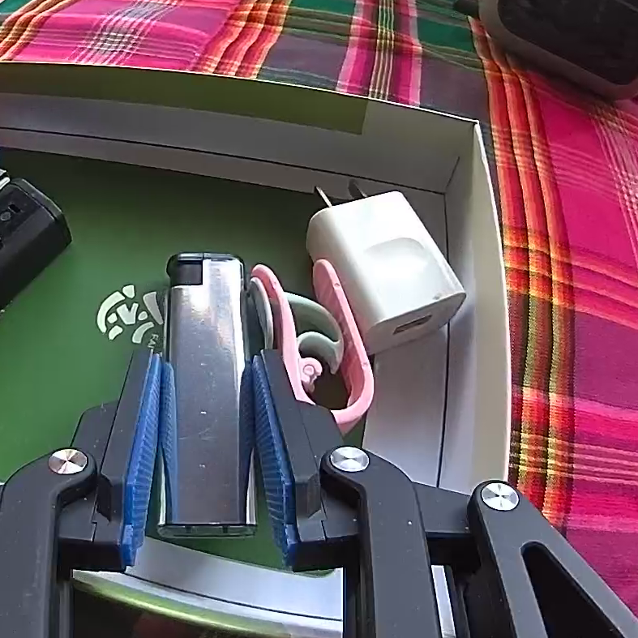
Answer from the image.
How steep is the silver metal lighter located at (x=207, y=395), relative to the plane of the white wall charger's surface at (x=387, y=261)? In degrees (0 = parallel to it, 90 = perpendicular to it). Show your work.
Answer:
Ends: upper (x=202, y=252); lower (x=212, y=537)
Axis, lower to upper (right, down, forward): [-0.16, -0.87, 0.47]
Other normal: [0.13, -0.48, -0.87]
Result: 0 deg
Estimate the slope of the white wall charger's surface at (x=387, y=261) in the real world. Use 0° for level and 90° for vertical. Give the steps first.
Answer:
Normal (right, down, forward): [0.13, -0.48, -0.87]
Up: [0.16, -0.48, -0.86]
Result: 2 deg
